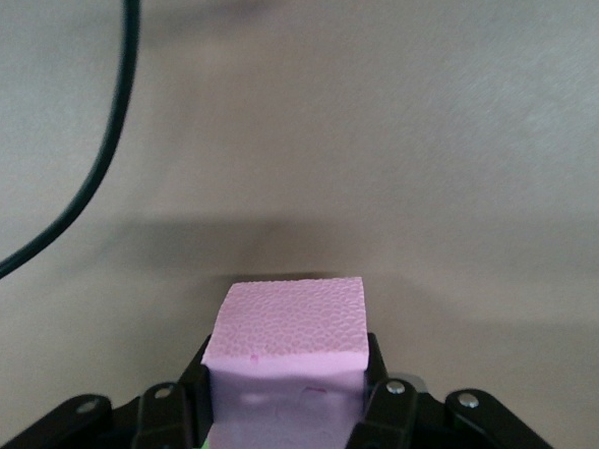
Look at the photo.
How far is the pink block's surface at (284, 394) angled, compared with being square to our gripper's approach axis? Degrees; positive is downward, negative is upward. 5
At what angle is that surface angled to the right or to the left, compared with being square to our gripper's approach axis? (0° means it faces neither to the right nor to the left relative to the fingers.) To the left by 1°.
